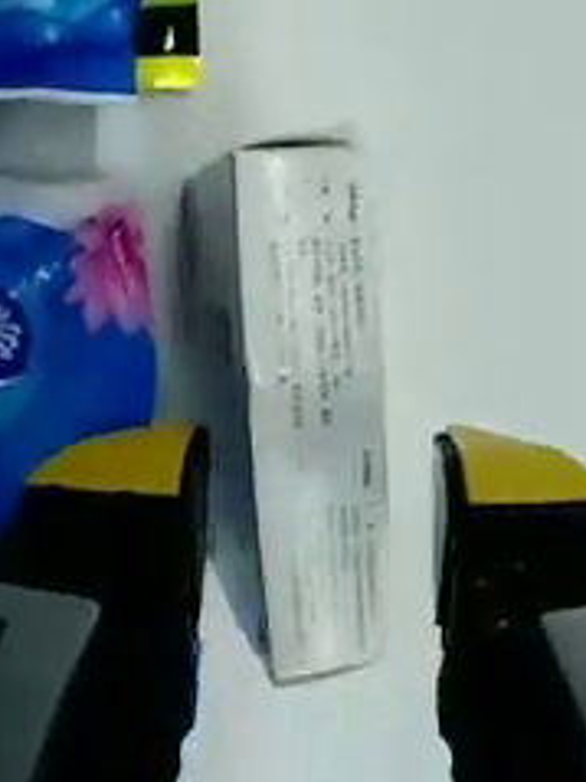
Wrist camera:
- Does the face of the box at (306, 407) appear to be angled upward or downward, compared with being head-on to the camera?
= Downward
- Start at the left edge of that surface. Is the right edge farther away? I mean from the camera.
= Yes
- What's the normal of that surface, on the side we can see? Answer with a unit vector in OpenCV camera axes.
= (0.33, 0.24, -0.91)
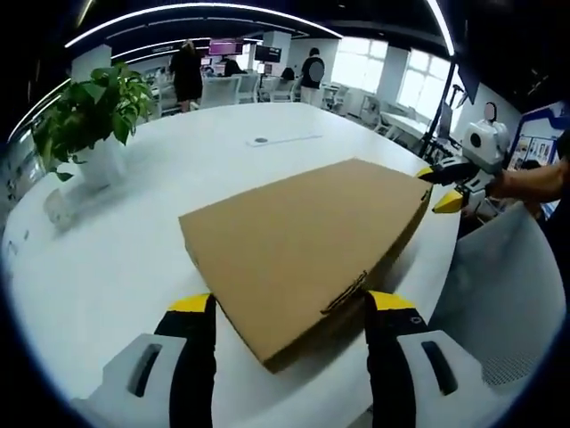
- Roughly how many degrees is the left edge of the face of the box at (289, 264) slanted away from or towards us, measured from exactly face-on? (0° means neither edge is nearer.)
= 3 deg away from us
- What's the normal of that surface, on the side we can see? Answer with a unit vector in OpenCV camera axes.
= (-0.05, -0.80, -0.60)
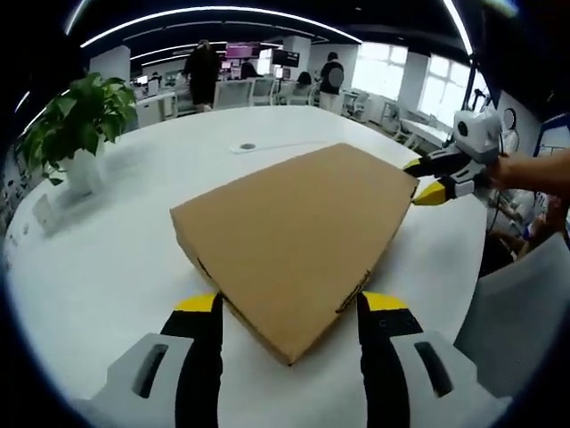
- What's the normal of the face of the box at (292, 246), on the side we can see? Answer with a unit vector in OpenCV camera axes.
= (0.08, -0.71, -0.70)
